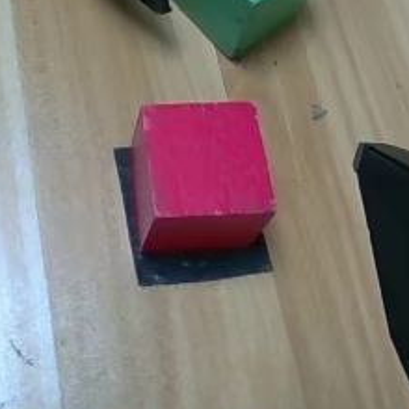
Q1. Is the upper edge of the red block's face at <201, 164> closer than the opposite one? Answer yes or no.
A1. no

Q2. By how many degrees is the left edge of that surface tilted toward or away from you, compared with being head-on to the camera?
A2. toward by 11 degrees

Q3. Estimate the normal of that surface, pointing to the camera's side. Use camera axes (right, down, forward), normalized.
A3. (0.18, -0.32, -0.93)

